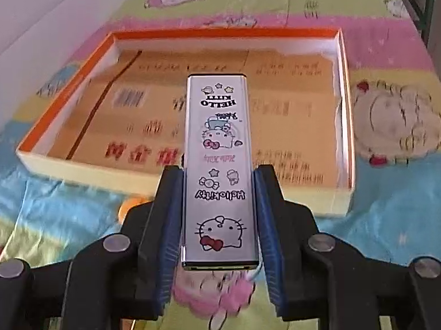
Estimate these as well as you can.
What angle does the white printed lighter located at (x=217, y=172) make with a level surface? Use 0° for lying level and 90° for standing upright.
16°
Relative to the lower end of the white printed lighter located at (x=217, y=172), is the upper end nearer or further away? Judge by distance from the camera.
further away
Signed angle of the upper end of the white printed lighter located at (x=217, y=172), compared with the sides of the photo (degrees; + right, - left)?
-2
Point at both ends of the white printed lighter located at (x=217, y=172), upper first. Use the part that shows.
(x=214, y=74) and (x=221, y=269)
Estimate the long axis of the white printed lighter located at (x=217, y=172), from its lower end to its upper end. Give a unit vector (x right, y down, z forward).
(-0.04, -0.91, 0.41)
